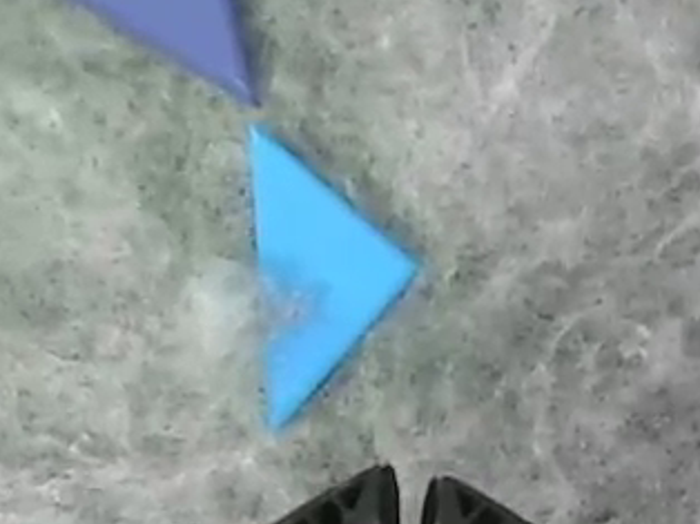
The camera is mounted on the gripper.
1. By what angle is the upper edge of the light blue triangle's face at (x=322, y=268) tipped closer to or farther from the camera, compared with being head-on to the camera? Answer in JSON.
{"direction": "farther", "degrees": 4}
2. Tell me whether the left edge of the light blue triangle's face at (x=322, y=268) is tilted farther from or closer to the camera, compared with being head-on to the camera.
Farther
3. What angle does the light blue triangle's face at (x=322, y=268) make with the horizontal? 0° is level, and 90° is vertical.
2 degrees
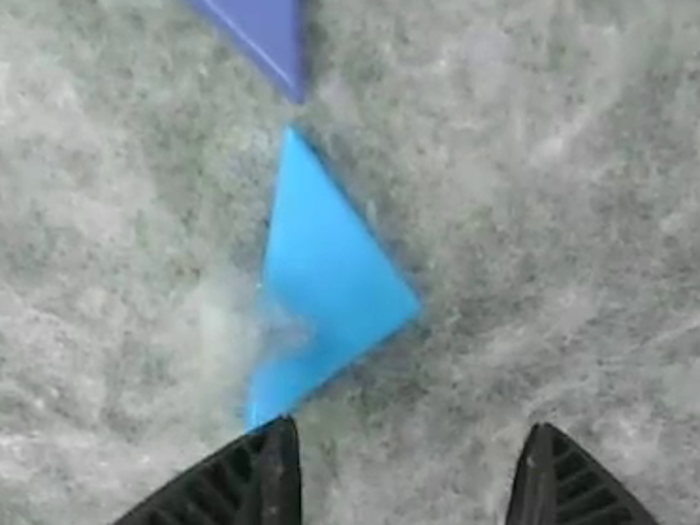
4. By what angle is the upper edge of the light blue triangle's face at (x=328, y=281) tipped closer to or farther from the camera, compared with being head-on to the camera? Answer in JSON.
{"direction": "closer", "degrees": 7}
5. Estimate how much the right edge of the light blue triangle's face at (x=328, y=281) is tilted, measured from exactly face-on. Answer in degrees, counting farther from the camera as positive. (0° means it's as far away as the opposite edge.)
-2
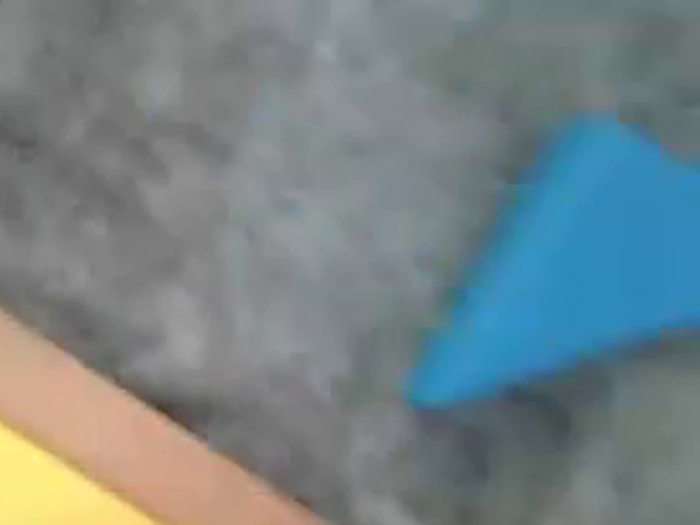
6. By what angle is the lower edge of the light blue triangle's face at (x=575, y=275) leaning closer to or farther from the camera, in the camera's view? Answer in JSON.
{"direction": "farther", "degrees": 2}
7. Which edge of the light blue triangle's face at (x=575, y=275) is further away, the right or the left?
Right
